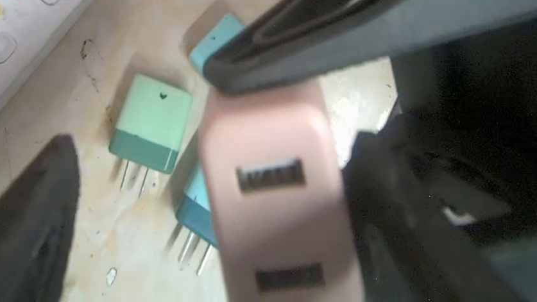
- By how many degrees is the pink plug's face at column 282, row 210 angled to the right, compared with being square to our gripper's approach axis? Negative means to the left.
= -8
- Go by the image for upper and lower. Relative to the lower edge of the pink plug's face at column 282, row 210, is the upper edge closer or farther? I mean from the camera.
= closer
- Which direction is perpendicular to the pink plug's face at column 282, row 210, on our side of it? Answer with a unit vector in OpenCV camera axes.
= x=-0.01, y=0.45, z=-0.89
